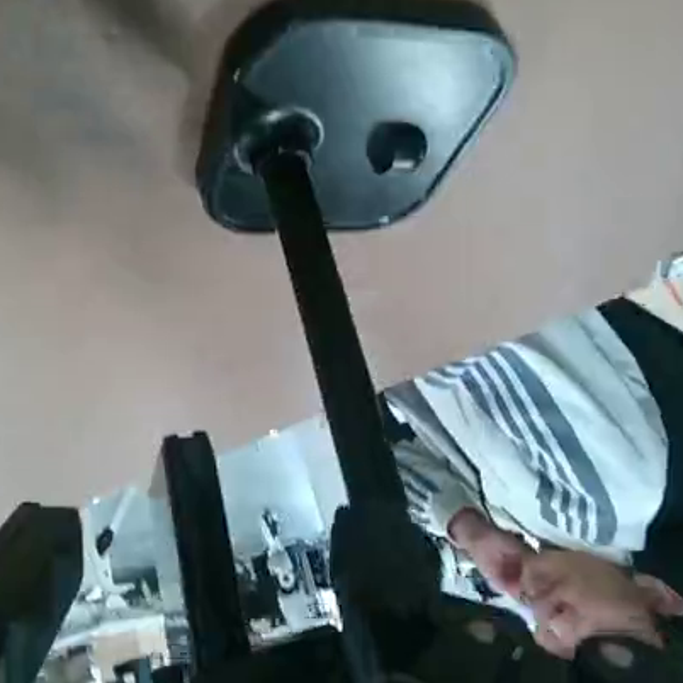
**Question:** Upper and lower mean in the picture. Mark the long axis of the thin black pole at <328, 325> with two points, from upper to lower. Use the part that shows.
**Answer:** <278, 149> and <379, 505>

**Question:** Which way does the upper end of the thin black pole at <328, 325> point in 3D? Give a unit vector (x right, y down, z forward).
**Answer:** [-0.25, -0.88, 0.40]

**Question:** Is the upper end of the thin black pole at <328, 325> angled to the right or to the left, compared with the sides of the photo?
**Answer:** to the left

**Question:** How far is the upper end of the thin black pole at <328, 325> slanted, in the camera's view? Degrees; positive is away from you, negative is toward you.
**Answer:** 28

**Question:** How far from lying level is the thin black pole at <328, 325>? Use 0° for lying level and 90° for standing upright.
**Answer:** 87°

